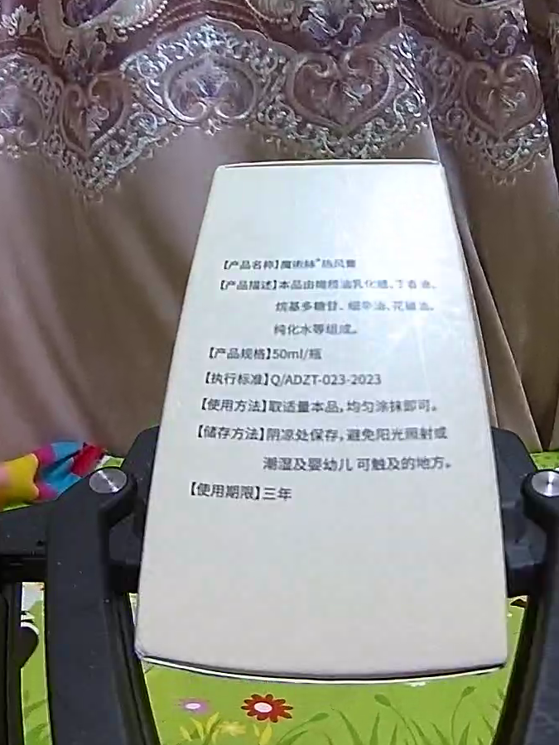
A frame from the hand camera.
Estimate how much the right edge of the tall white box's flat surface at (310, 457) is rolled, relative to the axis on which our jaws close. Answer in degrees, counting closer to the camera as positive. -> 3
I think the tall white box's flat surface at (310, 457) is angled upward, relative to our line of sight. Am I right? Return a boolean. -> true
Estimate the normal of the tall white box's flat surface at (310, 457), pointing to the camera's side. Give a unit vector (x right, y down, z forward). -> [-0.11, -0.43, -0.90]
